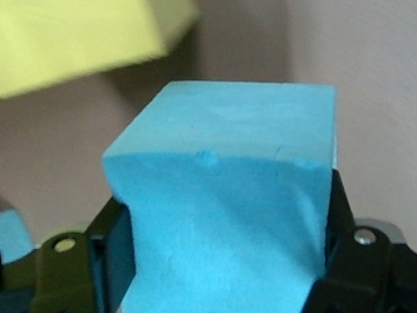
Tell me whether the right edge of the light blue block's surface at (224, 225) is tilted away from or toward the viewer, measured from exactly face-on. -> Toward
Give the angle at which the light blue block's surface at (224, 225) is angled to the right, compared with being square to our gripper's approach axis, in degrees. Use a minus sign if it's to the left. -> -8
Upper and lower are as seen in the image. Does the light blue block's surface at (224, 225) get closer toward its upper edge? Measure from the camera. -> Yes
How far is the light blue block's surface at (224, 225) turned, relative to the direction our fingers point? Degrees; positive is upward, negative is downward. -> -6
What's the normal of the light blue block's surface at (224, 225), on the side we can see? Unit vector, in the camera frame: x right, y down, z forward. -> (-0.23, 0.48, -0.85)
